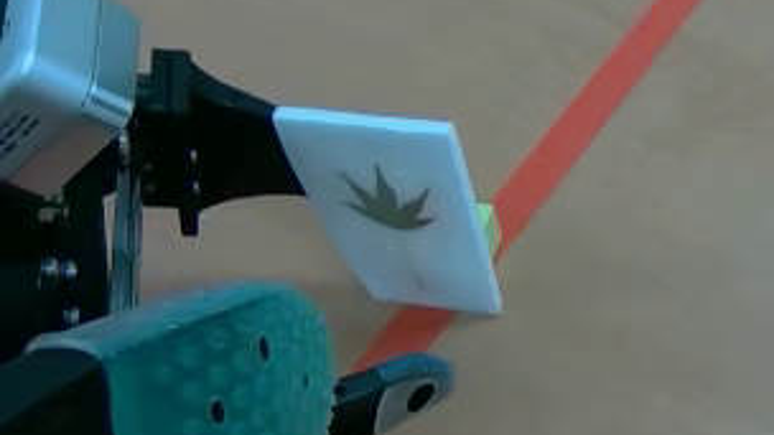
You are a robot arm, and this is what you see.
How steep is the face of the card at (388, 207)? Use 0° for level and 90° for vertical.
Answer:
88°
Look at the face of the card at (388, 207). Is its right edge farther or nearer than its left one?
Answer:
nearer
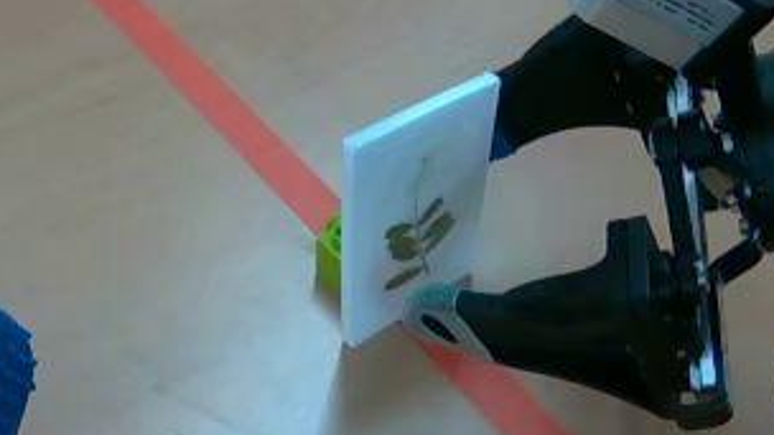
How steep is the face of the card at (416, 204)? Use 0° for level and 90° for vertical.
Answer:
83°
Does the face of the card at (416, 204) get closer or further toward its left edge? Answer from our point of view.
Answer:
closer
